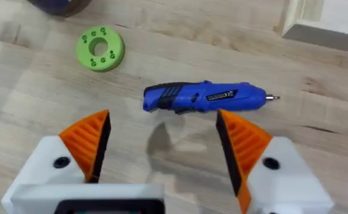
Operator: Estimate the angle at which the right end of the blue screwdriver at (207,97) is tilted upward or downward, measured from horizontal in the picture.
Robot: 0°
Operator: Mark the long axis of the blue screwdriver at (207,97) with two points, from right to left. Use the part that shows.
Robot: (279,97) and (143,97)
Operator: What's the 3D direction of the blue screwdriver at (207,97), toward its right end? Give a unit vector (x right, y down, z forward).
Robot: x=1.00, y=0.00, z=-0.10
